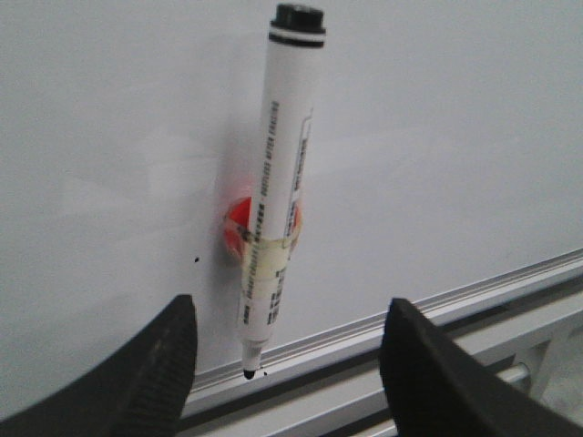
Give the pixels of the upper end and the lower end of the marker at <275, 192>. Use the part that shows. <300, 5> and <251, 378>
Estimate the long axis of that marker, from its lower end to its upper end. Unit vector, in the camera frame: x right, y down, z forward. [0.13, -0.86, -0.50]
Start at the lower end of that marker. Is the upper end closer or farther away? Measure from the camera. Closer.
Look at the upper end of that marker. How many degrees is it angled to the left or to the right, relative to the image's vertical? Right by 7°.
